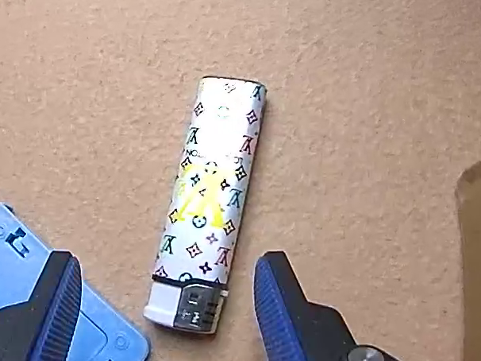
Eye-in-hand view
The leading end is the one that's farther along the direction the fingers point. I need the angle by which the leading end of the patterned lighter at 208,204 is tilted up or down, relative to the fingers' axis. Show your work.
Ends: upper 237,78; lower 176,329
Axis, lower to upper (right, down, forward): (0.21, -0.96, 0.18)
Fingers: (-0.15, -0.34, 0.93)
Result: Up by 62°.
